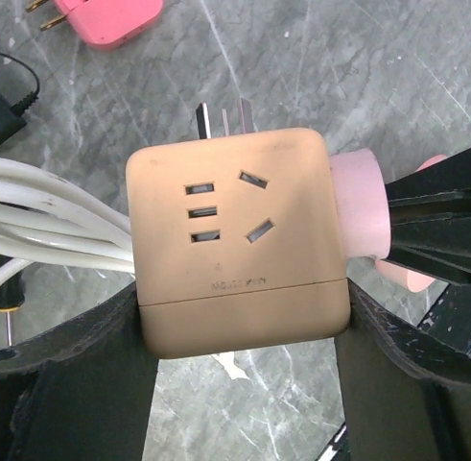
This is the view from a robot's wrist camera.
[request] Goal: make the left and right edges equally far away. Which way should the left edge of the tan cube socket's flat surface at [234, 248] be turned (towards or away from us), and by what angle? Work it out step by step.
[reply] Normal (right, down, forward): x=-0.06, y=-0.10, z=-0.99
Result: Turn it towards us by 4°.
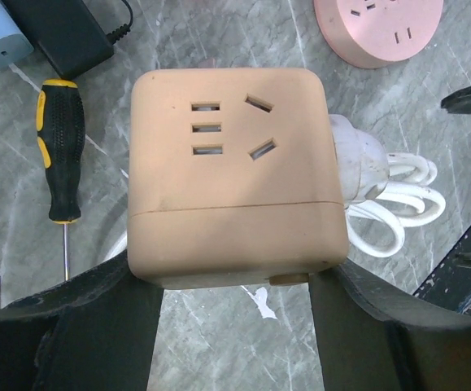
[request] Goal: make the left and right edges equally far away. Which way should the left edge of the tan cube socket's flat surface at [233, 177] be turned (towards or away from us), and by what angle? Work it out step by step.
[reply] Normal (right, down, forward): x=0.04, y=-0.28, z=-0.96
Result: Turn it away from us by 2°.
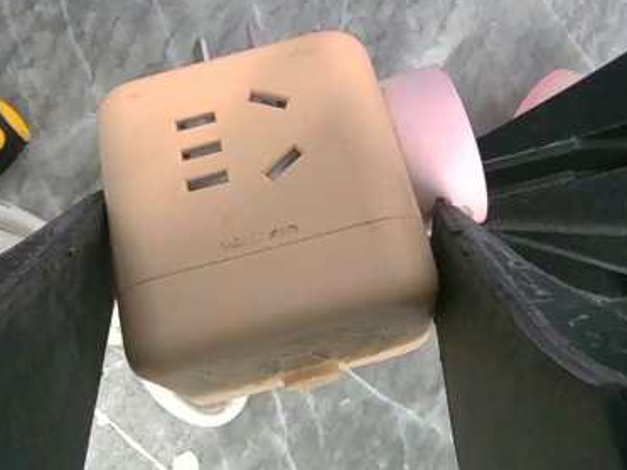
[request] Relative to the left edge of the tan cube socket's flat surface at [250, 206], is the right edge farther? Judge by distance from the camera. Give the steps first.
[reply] Normal (right, down, forward): x=-0.07, y=-0.24, z=-0.97
Result: Nope.
